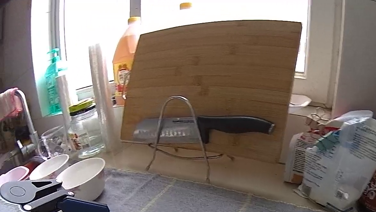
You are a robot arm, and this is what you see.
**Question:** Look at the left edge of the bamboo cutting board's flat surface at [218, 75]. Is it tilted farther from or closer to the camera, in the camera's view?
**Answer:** Farther

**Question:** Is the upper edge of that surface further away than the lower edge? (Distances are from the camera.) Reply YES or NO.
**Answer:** YES

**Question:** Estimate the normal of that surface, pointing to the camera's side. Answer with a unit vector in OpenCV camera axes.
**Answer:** x=-0.54, y=-0.16, z=-0.82

